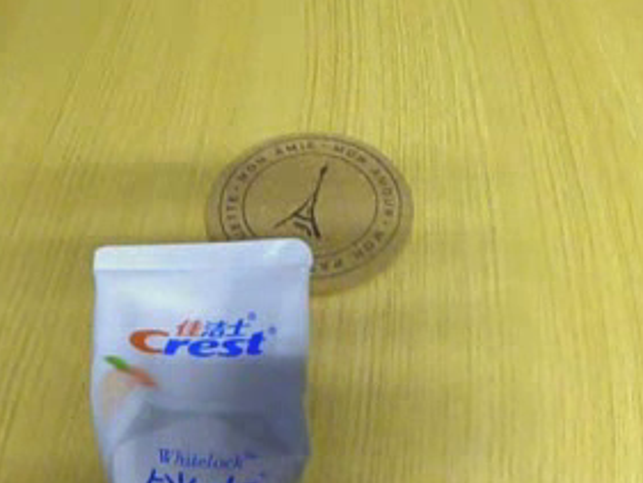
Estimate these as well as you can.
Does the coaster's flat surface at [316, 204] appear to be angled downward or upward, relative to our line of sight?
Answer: Up.
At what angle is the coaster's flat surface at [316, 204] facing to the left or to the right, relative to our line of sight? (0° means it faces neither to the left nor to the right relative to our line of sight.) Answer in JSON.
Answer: {"direction": "left", "degrees": 1}
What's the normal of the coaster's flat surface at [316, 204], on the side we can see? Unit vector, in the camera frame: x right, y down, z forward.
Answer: x=0.00, y=-0.56, z=-0.83
